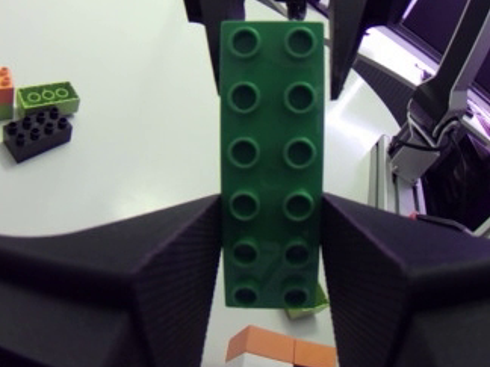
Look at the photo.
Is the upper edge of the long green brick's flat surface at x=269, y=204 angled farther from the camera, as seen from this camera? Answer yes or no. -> No
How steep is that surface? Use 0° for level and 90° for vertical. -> 62 degrees
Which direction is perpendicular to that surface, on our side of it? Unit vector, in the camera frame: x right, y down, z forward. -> [-0.08, 0.19, -0.98]
